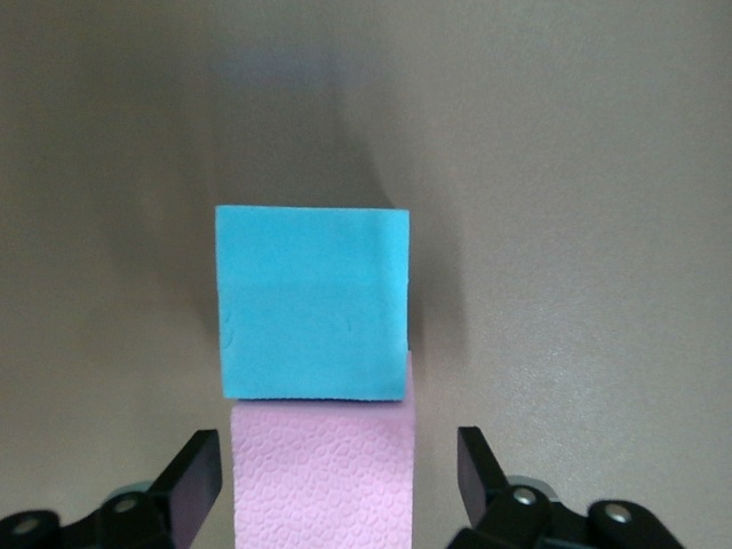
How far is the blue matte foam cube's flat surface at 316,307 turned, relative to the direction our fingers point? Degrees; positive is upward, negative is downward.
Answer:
0
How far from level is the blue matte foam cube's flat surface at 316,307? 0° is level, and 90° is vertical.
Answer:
3 deg.
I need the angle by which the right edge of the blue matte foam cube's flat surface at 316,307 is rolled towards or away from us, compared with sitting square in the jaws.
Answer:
4 deg towards.
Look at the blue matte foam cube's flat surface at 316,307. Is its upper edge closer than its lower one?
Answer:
Yes.
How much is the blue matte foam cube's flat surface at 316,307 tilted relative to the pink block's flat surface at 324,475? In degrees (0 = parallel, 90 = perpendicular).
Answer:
2 deg.
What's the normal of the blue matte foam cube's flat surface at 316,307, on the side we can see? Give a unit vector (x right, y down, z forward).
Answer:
[-0.06, 0.12, -0.99]
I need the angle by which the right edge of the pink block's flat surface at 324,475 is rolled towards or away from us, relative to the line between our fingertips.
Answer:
1 deg towards.
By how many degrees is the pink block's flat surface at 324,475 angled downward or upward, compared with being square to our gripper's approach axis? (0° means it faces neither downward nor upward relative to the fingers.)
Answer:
1 deg up.
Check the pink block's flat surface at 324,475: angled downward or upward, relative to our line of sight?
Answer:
Down.
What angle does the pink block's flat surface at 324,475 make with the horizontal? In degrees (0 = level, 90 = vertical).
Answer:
5 deg.
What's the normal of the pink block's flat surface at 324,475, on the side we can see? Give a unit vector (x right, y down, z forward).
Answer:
[-0.02, 0.10, -0.99]
